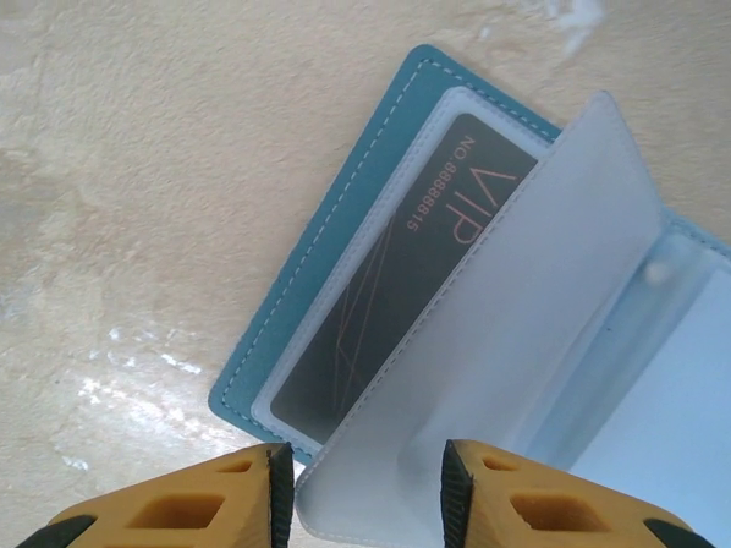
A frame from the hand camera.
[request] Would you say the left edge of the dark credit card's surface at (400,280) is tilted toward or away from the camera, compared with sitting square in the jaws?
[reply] Away
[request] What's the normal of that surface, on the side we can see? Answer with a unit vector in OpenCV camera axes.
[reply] (-0.19, -0.05, -0.98)
